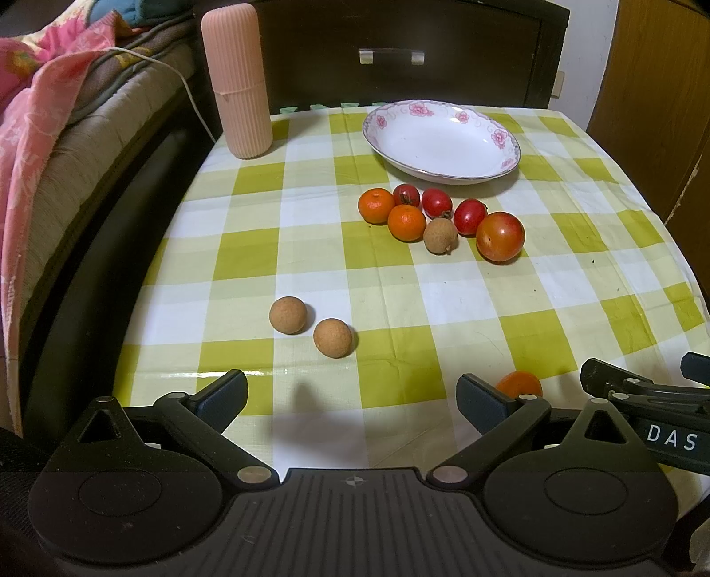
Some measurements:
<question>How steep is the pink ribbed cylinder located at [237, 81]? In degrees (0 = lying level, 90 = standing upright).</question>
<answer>89°</answer>
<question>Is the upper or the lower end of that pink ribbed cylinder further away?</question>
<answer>the lower end</answer>
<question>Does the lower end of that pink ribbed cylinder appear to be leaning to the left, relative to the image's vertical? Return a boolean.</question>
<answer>false</answer>
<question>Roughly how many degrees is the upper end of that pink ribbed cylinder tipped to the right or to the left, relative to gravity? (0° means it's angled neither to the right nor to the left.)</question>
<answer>to the left by 1°</answer>
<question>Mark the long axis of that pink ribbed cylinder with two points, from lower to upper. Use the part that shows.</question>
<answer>[255, 158] and [223, 6]</answer>
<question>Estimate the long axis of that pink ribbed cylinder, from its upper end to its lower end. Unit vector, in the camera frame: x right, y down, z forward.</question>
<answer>x=0.02, y=0.58, z=0.82</answer>
